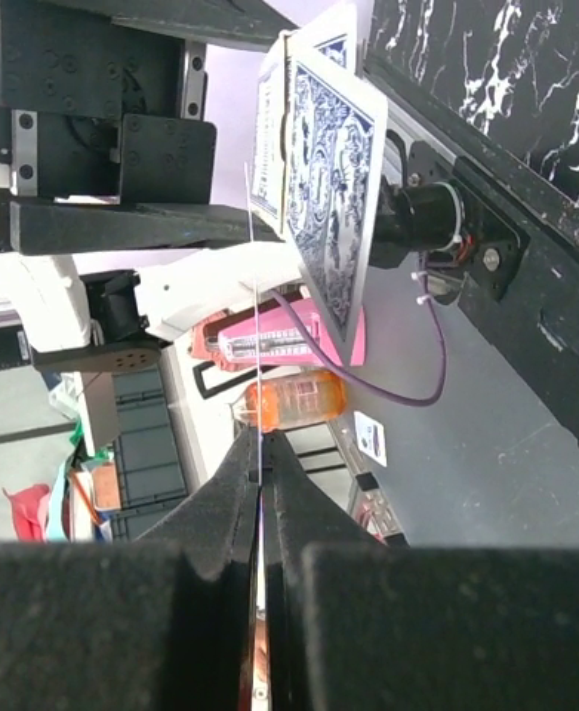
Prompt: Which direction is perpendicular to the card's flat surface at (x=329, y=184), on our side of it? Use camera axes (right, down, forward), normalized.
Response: (-0.98, 0.06, -0.20)

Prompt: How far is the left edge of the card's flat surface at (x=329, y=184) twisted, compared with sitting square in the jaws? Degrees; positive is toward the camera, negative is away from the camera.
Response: -80

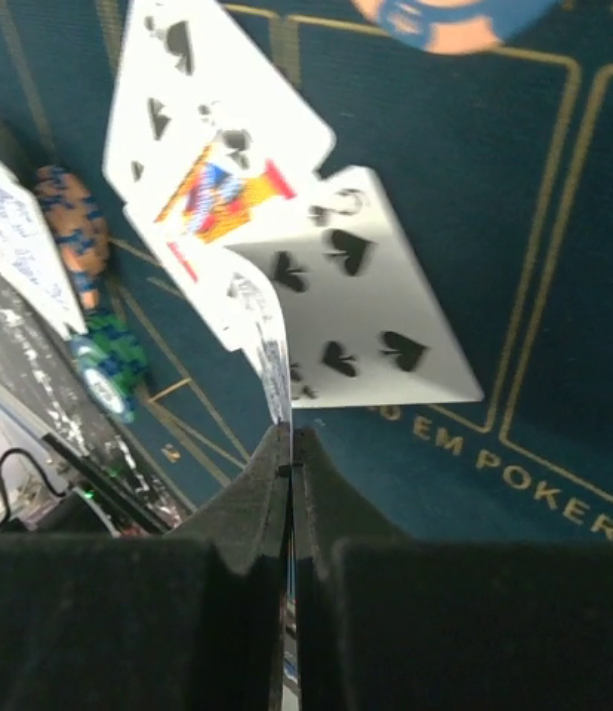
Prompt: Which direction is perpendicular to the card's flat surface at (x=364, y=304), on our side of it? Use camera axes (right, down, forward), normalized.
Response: (-0.64, 0.55, -0.54)

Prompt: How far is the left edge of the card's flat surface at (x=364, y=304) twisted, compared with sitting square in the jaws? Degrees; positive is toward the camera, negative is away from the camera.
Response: -40

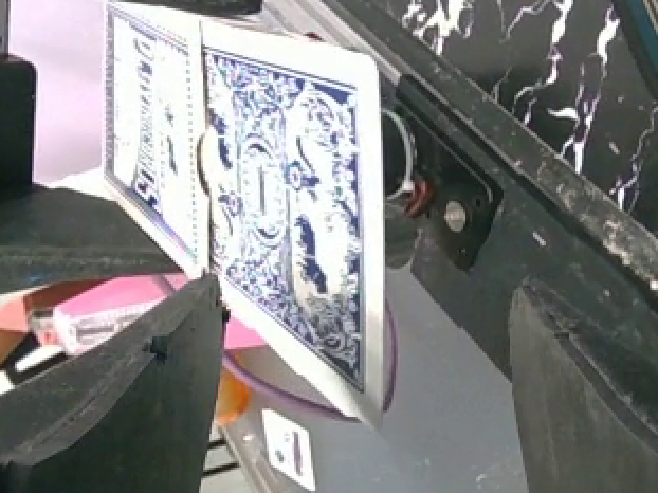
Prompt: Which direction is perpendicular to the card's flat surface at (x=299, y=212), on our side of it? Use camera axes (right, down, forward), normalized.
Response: (-0.86, 0.18, -0.48)

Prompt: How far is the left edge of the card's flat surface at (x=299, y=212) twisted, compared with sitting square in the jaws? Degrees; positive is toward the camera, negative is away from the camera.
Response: -56

